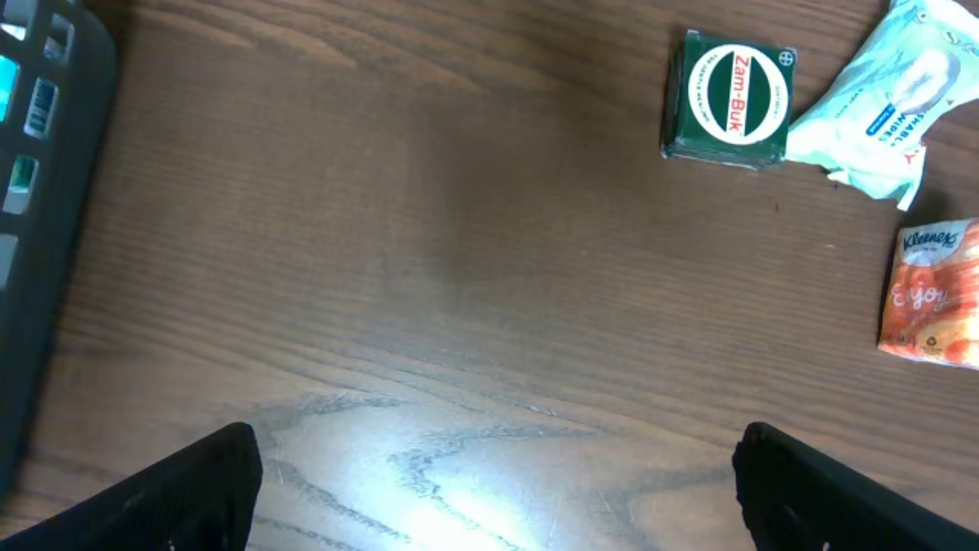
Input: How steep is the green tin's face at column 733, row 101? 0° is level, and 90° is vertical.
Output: 2 degrees.
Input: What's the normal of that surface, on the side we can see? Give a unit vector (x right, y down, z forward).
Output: (0.00, -0.04, -1.00)
